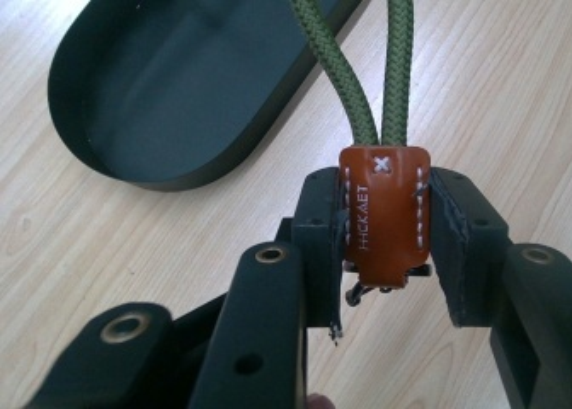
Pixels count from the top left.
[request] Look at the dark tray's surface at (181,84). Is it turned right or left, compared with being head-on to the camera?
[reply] left
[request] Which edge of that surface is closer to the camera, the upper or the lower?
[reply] the lower edge
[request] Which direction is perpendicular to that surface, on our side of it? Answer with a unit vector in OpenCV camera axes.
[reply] (-0.25, -0.18, -0.95)
